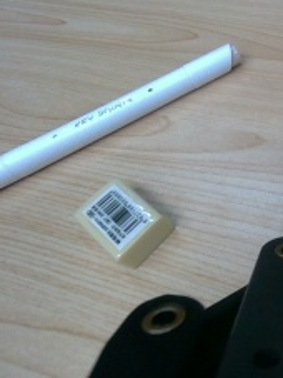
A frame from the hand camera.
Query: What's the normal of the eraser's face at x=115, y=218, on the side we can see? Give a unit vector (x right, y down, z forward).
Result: [-0.50, -0.46, -0.73]
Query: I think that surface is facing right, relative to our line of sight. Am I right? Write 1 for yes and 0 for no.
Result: 0
